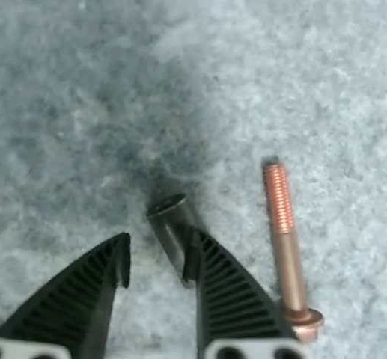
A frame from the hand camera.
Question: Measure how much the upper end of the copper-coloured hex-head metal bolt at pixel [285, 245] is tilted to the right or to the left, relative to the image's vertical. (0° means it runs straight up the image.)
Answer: left by 9 deg

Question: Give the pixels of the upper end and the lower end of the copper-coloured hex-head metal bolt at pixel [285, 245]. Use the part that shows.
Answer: [271, 159] and [301, 343]

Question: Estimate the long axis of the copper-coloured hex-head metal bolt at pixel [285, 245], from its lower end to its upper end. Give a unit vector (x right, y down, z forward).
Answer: x=-0.17, y=-0.98, z=-0.05

